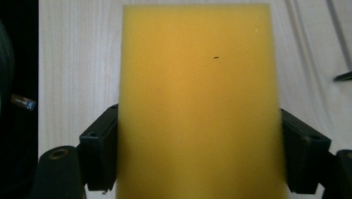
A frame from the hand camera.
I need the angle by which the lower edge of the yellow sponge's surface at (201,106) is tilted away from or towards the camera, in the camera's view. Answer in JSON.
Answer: {"direction": "towards", "degrees": 3}
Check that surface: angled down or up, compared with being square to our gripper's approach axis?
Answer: up
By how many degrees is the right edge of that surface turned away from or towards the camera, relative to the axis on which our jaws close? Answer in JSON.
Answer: {"direction": "towards", "degrees": 1}
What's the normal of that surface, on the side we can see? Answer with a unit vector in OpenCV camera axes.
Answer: x=-0.01, y=-0.10, z=-1.00
